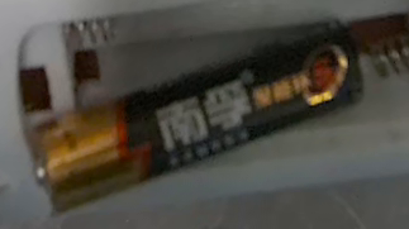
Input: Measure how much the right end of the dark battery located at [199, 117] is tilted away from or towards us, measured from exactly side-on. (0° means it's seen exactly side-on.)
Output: Away by 8°
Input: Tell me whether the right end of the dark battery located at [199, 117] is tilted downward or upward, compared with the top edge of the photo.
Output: Up
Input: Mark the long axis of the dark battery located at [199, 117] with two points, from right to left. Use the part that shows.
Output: [362, 58] and [36, 175]
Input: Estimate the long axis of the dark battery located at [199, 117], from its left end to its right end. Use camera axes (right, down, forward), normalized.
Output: (0.94, -0.32, 0.13)
